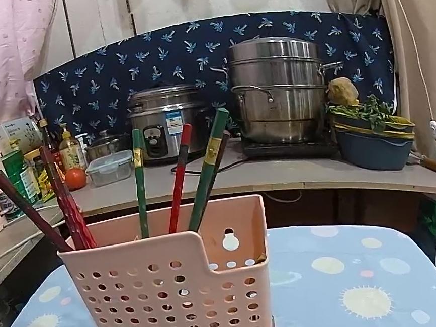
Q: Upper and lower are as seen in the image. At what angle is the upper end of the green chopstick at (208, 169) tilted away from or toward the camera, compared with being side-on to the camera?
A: toward the camera by 22°
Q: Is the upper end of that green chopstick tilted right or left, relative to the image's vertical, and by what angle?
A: right by 13°
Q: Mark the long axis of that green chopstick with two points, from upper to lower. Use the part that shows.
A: (223, 108) and (194, 231)
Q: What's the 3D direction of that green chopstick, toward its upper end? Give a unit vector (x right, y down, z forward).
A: (0.22, -0.92, -0.33)
